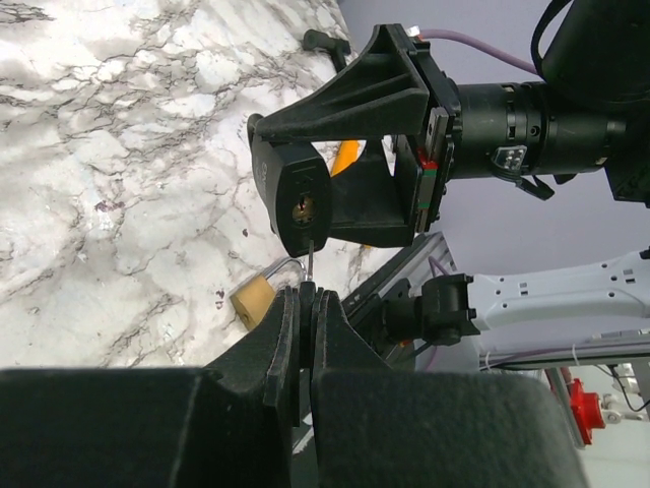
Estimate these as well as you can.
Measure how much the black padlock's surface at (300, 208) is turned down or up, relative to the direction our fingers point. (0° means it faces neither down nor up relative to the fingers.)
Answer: 8 degrees up.
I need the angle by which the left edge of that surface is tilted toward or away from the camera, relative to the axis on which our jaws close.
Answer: 19 degrees toward the camera.
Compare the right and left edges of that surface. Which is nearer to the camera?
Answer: The left edge.
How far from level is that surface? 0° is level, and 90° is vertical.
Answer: 59 degrees.
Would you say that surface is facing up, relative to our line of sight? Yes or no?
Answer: No.
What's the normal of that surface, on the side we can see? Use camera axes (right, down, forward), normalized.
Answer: (0.31, 0.63, -0.71)
